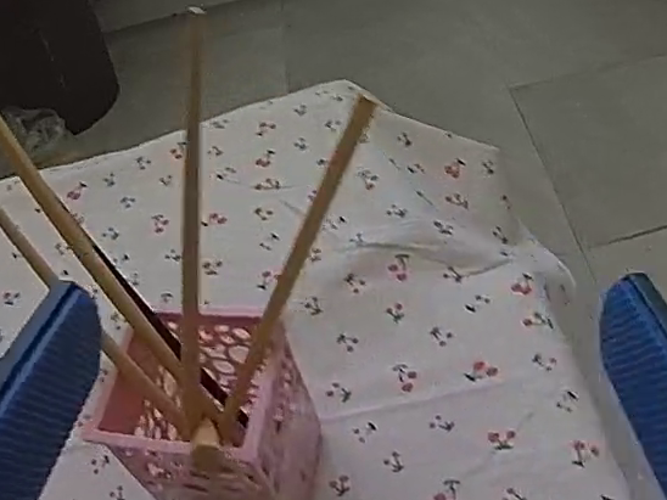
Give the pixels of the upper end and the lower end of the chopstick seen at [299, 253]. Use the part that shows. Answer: [368, 96] and [230, 410]
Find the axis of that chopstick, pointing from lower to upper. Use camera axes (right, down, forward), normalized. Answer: x=0.38, y=-0.83, z=-0.41
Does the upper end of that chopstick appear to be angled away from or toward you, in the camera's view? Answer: Toward.
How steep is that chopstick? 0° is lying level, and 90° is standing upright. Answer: 50°.
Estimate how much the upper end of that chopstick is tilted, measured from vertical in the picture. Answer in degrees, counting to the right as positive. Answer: 24
